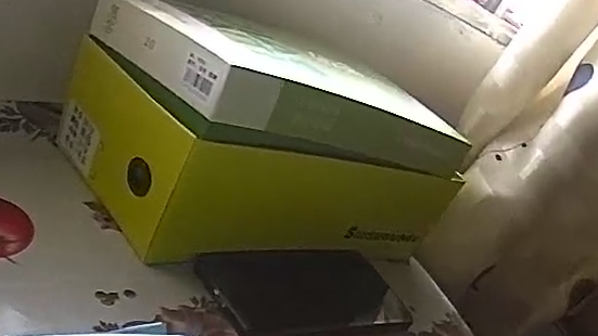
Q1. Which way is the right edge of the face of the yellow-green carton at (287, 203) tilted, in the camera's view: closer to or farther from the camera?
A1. farther from the camera

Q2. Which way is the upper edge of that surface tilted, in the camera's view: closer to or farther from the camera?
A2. closer to the camera

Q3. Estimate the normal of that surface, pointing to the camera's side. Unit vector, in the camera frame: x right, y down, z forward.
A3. [0.54, 0.61, -0.58]

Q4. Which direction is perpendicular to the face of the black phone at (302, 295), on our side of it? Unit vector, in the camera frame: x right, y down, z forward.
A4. [0.44, -0.79, -0.42]

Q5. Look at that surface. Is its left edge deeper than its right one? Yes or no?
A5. no

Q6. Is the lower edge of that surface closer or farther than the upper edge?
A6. closer

